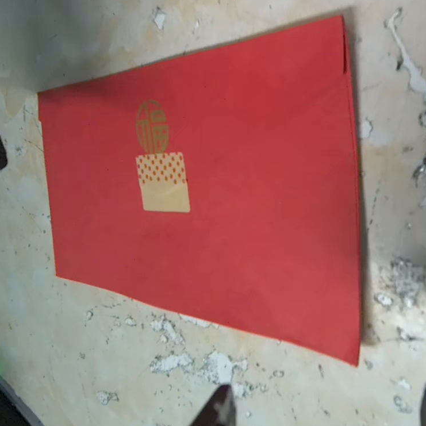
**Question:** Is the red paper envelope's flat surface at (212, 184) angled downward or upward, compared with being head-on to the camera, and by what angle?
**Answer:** 11° downward

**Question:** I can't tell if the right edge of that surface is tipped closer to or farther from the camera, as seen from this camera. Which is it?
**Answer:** closer to the camera

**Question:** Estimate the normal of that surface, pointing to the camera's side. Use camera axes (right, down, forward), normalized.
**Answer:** (-0.73, 0.18, -0.66)

